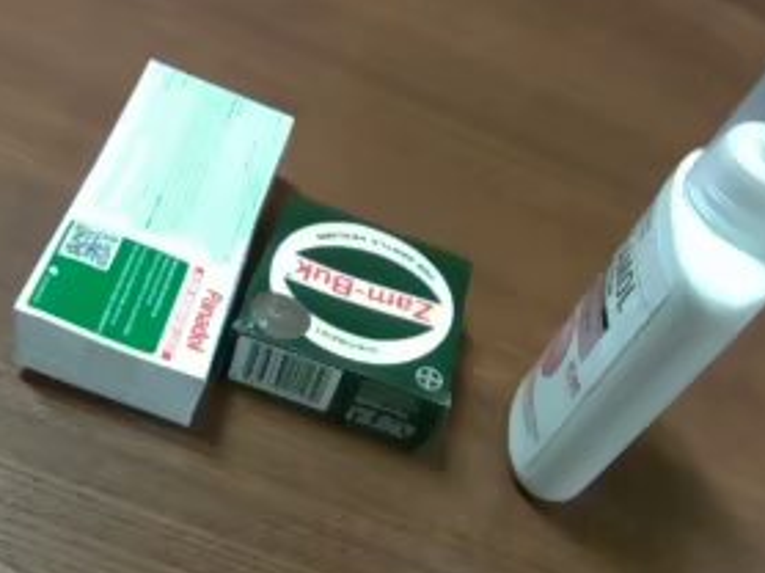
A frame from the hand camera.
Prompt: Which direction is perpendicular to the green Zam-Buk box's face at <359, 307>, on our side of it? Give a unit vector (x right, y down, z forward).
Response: (0.26, -0.68, -0.68)

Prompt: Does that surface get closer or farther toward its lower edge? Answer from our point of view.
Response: closer

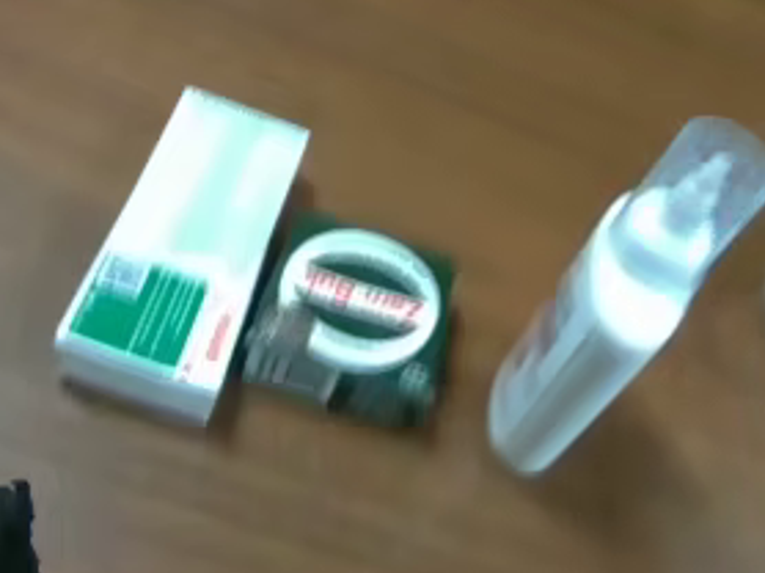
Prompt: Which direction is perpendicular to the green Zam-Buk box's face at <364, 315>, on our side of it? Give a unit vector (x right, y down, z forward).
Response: (0.21, -0.57, -0.79)

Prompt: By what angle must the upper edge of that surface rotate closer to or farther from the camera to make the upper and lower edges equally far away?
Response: turn it 34° closer to the camera

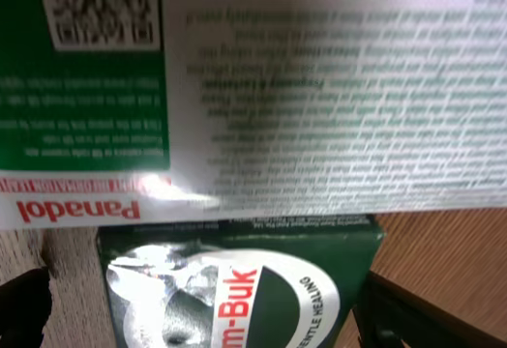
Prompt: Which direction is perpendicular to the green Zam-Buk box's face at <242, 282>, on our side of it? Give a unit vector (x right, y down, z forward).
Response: (0.22, 0.50, -0.84)

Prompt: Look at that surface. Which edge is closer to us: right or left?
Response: left

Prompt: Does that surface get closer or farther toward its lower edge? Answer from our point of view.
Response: farther

